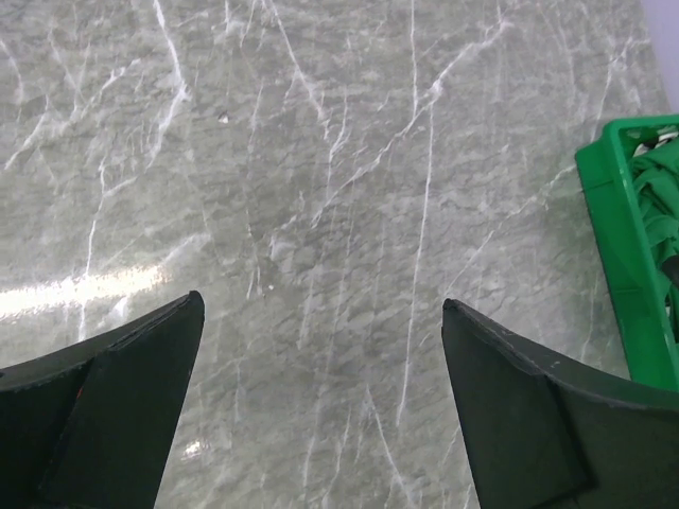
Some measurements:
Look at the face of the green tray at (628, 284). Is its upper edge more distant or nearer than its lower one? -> nearer
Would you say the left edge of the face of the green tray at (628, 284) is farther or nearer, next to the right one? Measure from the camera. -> farther
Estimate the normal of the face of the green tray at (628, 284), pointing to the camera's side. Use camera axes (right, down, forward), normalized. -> [-0.97, 0.19, -0.14]
